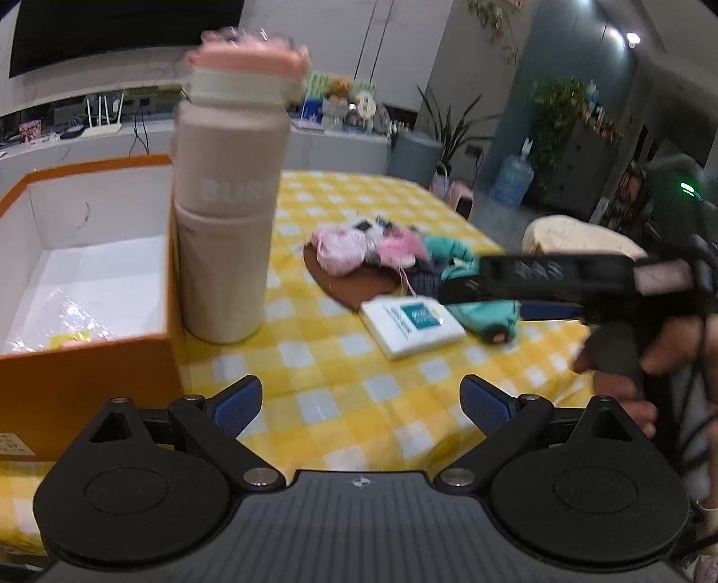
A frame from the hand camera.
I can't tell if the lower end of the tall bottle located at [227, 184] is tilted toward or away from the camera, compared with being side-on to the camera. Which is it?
away

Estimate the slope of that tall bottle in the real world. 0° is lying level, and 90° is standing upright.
88 degrees

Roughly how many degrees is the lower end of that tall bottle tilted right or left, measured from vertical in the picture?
left by 5 degrees

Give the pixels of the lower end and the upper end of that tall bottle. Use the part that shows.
[223, 343] and [252, 29]

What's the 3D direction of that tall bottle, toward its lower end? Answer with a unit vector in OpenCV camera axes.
x=-0.24, y=0.79, z=0.56

